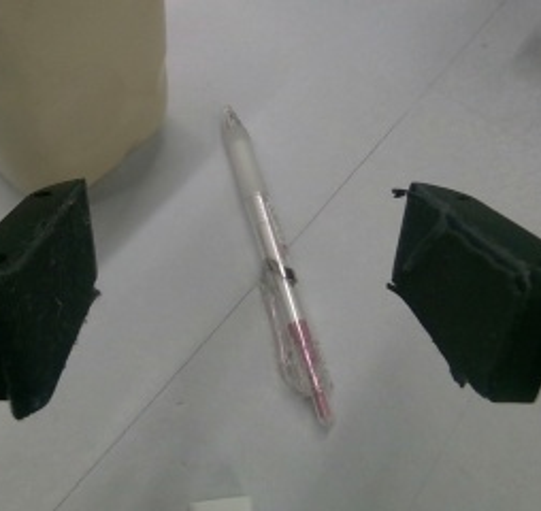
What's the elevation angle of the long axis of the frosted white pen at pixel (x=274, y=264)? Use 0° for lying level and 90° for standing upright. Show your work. Ends: lower (x=320, y=427); upper (x=229, y=106)
Axis, upper to lower (right, down, forward): x=0.25, y=0.89, z=-0.37
Up: x=0.16, y=-0.43, z=-0.89
Result: 1°
